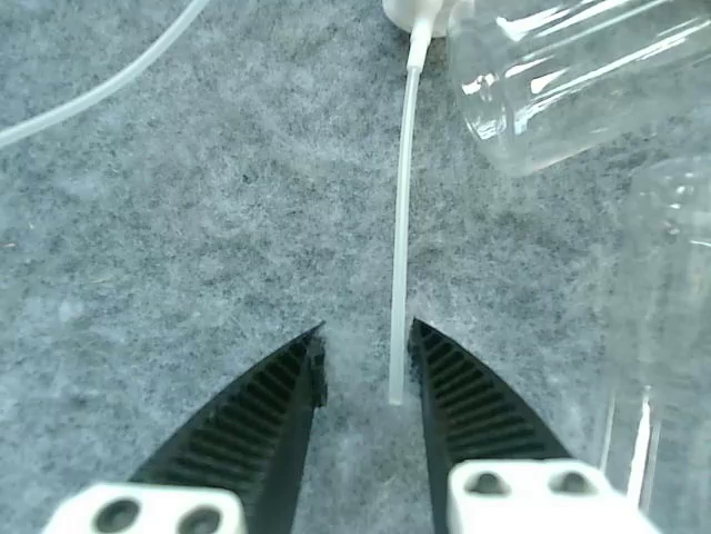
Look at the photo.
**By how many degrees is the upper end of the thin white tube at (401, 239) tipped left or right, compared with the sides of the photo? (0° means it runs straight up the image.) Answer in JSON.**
{"direction": "right", "degrees": 3}

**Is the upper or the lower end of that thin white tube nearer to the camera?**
the lower end

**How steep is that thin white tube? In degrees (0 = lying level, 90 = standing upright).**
0 degrees

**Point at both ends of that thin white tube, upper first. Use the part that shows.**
(410, 67) and (394, 404)

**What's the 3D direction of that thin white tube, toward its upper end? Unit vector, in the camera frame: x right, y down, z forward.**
(0.05, -0.99, 0.09)

